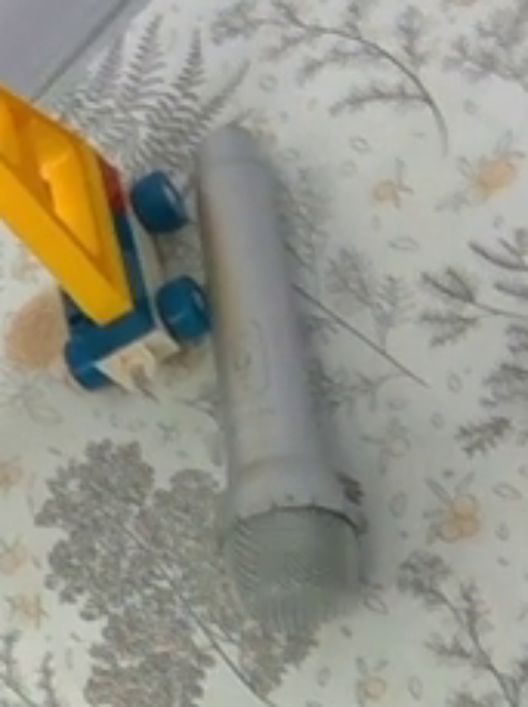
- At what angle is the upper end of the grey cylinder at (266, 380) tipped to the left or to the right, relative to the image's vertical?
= left by 10 degrees
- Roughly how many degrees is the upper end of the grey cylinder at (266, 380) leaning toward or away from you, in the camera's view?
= away by 40 degrees
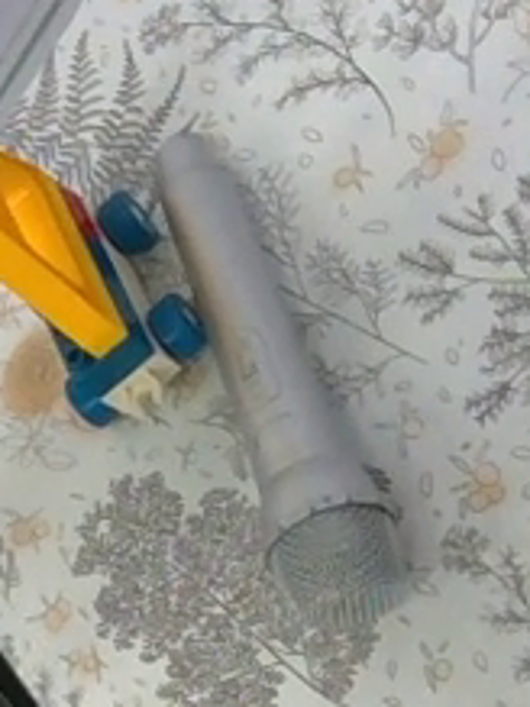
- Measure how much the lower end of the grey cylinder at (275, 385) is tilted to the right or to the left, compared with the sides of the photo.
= right by 22 degrees
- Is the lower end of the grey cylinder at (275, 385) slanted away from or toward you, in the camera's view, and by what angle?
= toward by 39 degrees
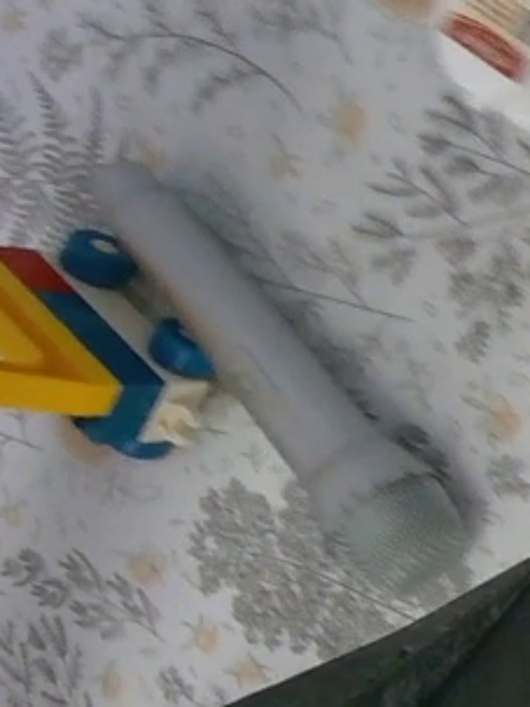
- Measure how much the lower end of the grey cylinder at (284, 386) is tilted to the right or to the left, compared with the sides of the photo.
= right by 38 degrees
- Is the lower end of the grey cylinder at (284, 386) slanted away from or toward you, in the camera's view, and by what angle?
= toward by 39 degrees
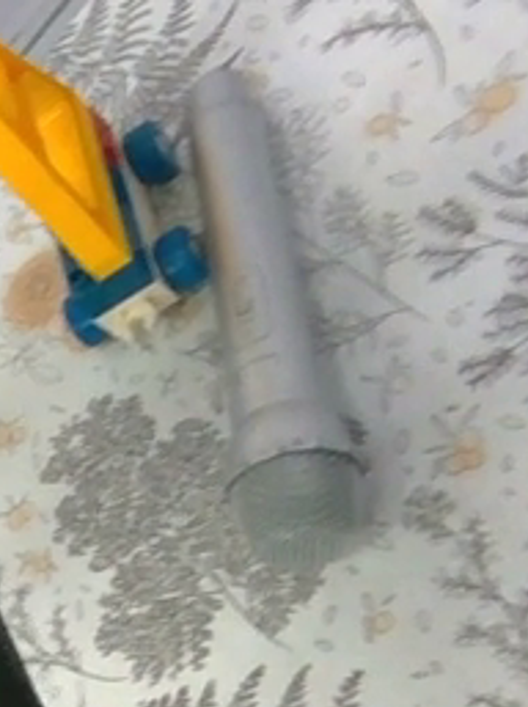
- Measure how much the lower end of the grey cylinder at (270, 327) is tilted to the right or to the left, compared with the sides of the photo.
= right by 12 degrees
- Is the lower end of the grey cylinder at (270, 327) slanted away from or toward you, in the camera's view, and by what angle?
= toward by 40 degrees
